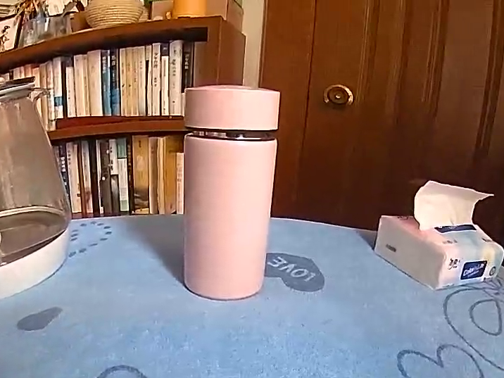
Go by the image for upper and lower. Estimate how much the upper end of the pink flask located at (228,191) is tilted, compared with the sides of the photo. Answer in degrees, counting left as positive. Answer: -3
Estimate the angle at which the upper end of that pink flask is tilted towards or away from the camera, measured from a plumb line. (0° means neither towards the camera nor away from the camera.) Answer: 0°
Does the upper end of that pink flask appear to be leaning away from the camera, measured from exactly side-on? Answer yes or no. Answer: no
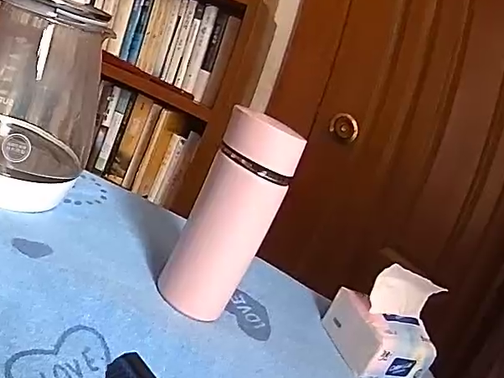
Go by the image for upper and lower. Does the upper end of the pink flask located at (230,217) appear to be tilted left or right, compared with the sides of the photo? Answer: right
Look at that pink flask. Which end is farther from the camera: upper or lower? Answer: lower
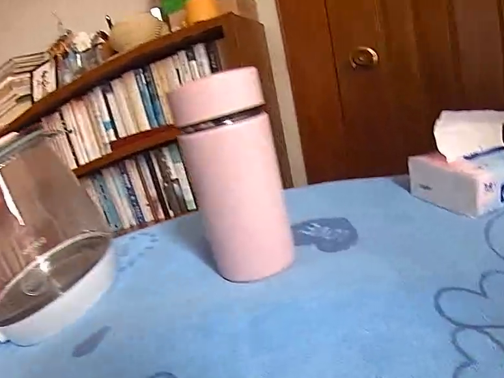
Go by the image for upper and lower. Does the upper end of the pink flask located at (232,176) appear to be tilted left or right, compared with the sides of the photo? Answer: left
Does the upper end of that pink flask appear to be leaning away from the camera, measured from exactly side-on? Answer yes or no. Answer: no
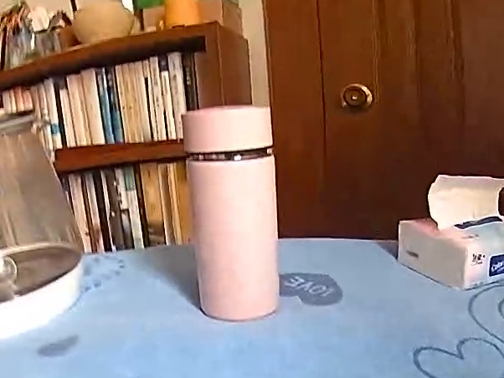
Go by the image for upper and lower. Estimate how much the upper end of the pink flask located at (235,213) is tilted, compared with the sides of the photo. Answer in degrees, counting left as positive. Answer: 6
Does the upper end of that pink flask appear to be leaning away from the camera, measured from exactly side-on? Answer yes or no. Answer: no
